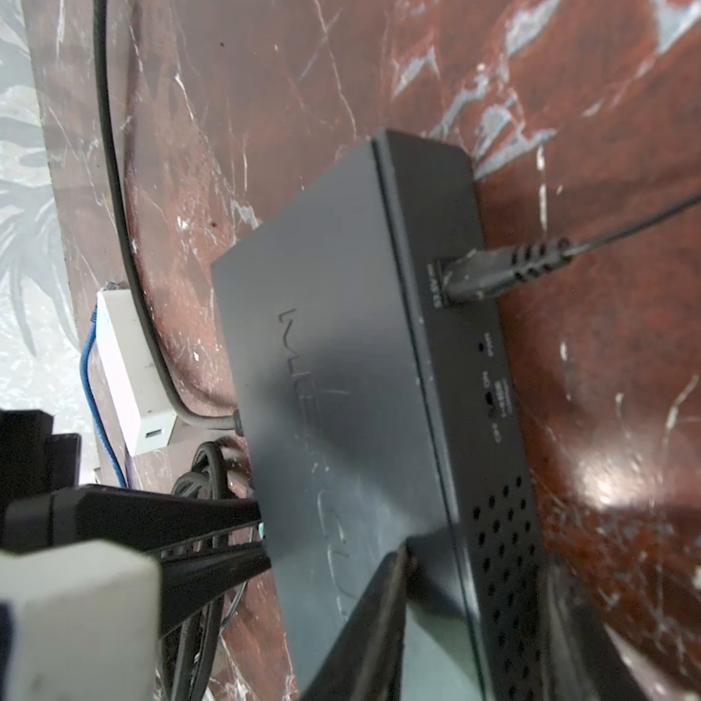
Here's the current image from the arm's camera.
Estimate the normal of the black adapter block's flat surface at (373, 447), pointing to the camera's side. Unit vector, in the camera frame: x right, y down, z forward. [-0.82, 0.20, -0.54]
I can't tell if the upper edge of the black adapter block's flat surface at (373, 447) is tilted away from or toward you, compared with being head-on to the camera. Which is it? Toward me.
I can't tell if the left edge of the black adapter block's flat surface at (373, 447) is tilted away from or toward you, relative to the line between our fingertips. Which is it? Away from me.
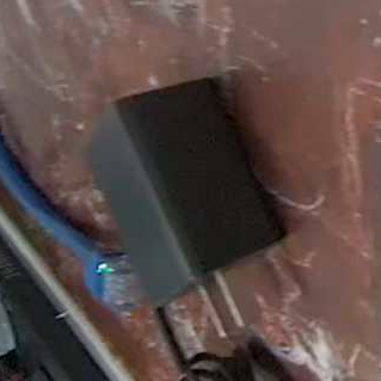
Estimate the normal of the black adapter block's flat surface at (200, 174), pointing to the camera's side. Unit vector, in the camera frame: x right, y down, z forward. [0.29, -0.26, -0.92]
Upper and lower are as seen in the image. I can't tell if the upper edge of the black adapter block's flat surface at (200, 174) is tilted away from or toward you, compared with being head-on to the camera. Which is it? Away from me.
